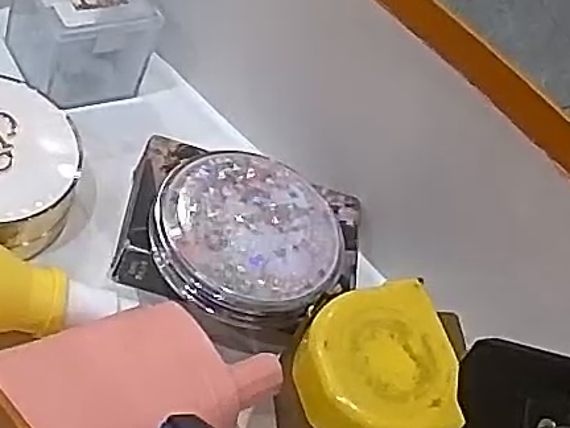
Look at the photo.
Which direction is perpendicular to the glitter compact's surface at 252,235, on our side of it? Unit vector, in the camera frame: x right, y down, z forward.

(0.33, -0.61, -0.72)

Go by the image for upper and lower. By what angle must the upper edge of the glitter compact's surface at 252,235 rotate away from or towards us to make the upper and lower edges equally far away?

turn it 38 deg towards us

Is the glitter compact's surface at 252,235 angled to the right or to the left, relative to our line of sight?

to the right

